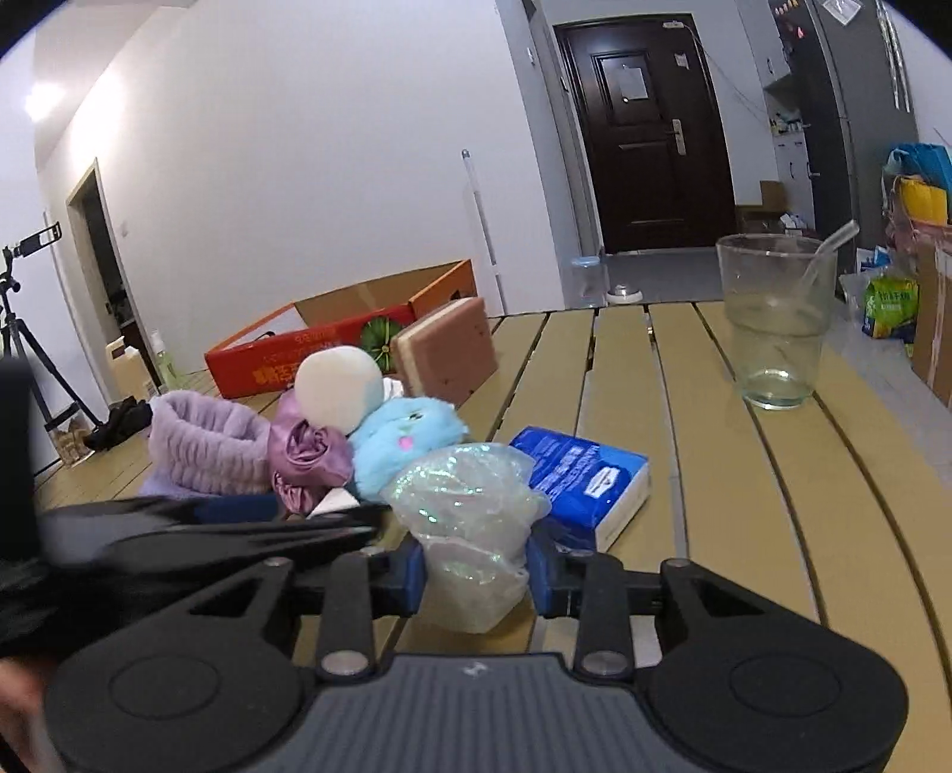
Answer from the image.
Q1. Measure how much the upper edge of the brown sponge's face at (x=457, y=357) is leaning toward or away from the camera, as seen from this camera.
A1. 0°

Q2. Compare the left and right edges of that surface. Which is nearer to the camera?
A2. the left edge

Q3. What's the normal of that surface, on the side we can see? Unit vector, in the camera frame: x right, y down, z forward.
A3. x=0.83, y=0.04, z=-0.55

